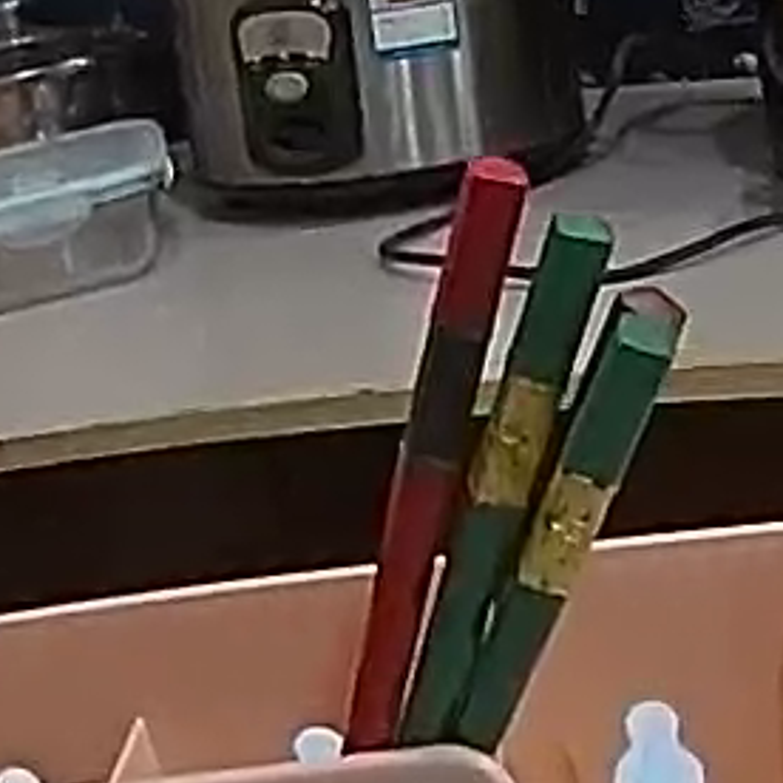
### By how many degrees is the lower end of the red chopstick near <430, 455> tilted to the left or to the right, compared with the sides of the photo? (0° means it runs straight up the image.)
13 degrees to the left

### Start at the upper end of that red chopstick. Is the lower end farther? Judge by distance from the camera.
Yes

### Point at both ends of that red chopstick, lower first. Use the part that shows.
<366, 754> and <500, 159>

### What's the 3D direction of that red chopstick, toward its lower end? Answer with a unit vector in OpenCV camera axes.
x=-0.17, y=0.88, z=0.44

